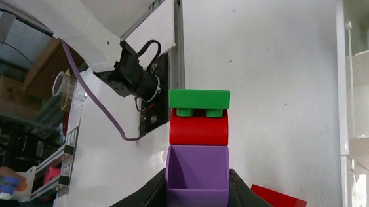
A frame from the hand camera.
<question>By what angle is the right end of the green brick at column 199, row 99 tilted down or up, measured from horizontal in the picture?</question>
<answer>2° down</answer>
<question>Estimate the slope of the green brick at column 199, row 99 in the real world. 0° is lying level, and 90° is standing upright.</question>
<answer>42°</answer>
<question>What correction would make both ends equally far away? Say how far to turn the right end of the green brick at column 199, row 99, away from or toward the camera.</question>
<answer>Turn it 2° away from the camera</answer>
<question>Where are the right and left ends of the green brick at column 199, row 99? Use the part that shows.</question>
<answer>column 229, row 100 and column 169, row 98</answer>
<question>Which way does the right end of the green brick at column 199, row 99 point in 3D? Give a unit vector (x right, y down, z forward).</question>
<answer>x=1.00, y=0.03, z=-0.09</answer>
